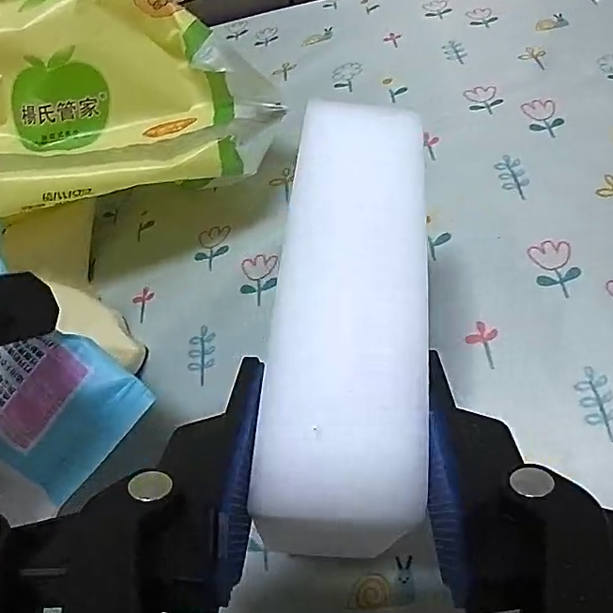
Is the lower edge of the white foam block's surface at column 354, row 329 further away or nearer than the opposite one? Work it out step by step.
Normal (right, down, forward): x=0.00, y=-0.46, z=-0.89
Result: nearer
